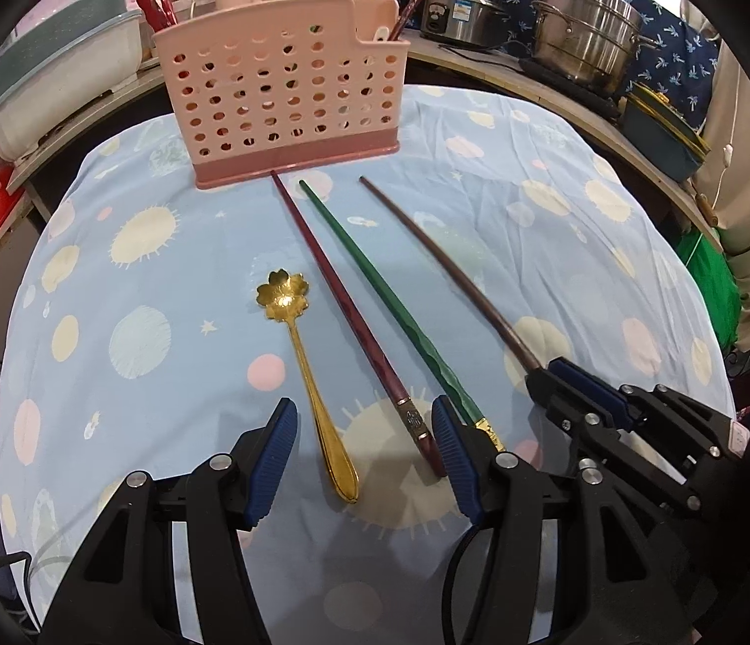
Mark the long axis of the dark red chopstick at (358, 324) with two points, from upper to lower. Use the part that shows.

(272, 171) and (444, 476)

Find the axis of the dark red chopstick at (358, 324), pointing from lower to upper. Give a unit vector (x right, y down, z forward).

(-0.47, -0.79, 0.39)

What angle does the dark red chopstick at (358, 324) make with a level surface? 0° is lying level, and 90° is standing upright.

0 degrees.

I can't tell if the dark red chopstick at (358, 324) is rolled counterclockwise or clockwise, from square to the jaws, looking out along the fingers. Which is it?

CCW.

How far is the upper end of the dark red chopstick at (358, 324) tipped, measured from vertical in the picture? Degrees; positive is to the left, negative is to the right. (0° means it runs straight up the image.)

30

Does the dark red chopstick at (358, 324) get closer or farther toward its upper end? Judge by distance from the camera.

Farther.

